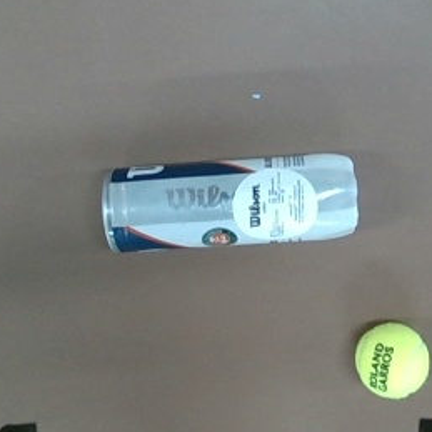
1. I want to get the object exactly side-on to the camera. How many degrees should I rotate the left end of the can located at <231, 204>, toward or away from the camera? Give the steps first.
Ends: left <102, 214>; right <358, 194>
Axis, right to left (right, down, forward): x=-0.99, y=0.08, z=0.07
Result: Turn it 3° toward the camera.
